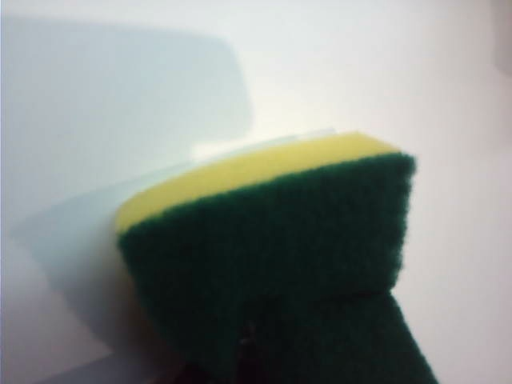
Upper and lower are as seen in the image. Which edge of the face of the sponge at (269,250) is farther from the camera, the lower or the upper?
the lower edge
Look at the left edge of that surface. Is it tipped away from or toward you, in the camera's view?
toward me
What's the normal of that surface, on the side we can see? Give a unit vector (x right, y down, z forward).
(0.22, 0.19, -0.96)
